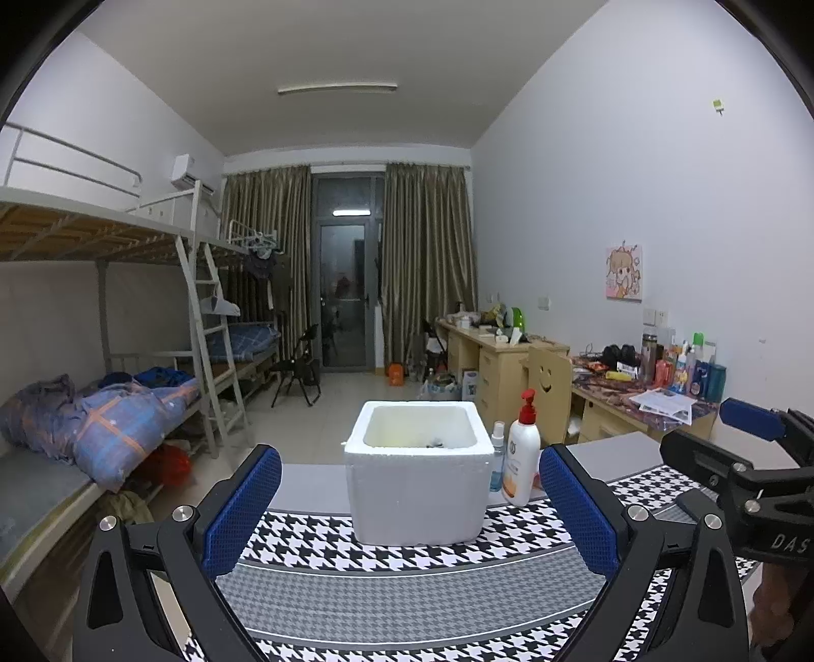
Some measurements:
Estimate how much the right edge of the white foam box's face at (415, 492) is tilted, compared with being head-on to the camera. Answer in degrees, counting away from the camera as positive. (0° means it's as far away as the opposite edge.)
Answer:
0
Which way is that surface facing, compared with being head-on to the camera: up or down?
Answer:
Down
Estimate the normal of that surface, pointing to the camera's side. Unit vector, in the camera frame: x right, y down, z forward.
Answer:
[-0.03, 0.16, -0.99]
